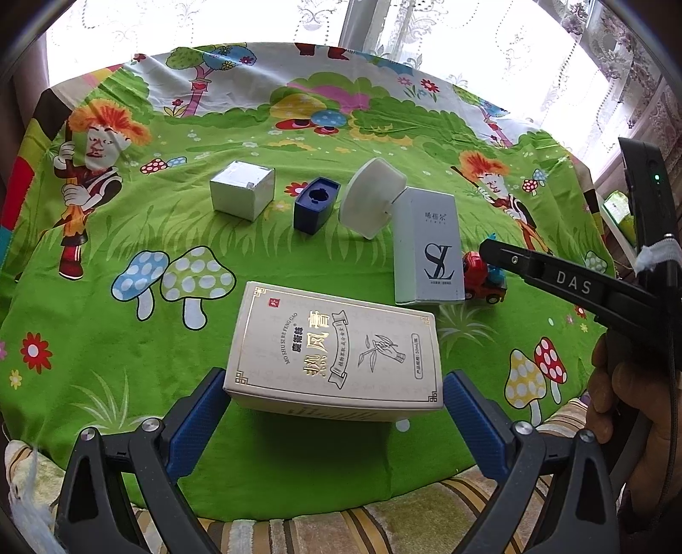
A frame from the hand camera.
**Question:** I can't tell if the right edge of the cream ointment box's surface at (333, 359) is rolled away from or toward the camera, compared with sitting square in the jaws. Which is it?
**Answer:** Away.

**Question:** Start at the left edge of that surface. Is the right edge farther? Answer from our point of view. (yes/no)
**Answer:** Yes.

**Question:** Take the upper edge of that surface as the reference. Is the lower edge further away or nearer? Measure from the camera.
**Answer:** Nearer.

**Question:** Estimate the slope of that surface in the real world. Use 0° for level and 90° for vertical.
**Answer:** 2°.

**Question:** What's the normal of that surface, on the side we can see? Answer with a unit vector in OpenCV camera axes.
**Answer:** [0.24, -0.56, -0.80]

